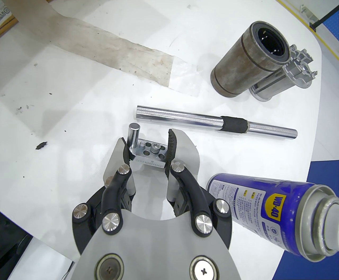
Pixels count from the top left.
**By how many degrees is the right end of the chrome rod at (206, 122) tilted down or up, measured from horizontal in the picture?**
8° down

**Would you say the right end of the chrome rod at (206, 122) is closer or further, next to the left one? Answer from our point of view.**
further

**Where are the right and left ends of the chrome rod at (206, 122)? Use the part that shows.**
(297, 134) and (136, 113)

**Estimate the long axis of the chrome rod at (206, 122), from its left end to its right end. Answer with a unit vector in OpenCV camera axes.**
[0.98, 0.09, 0.17]

